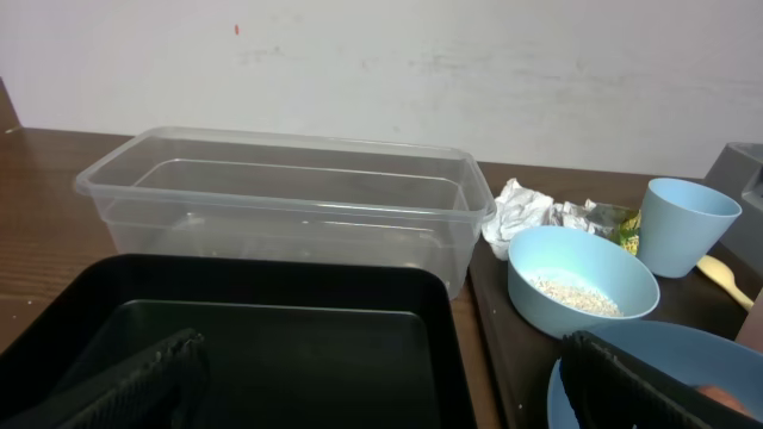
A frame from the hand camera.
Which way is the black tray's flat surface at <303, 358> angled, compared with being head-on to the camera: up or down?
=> up
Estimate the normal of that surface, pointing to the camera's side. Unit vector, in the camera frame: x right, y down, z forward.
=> (0.08, -0.85, -0.53)
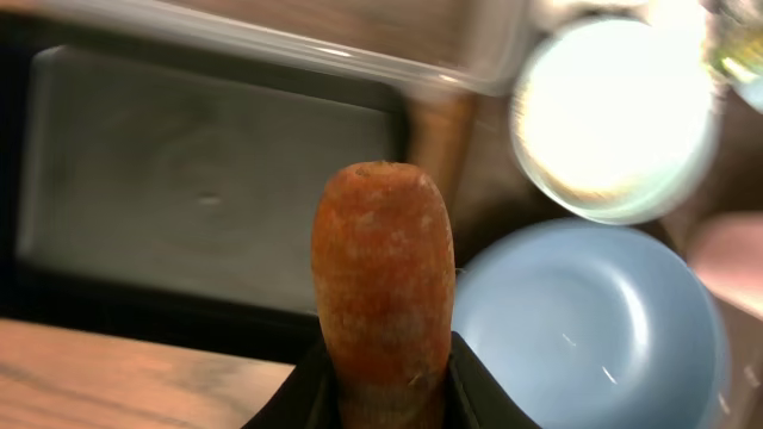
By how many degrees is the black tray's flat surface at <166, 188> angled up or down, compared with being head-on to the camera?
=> 3° down
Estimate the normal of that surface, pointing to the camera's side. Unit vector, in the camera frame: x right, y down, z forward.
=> (0.04, 0.11, -0.99)
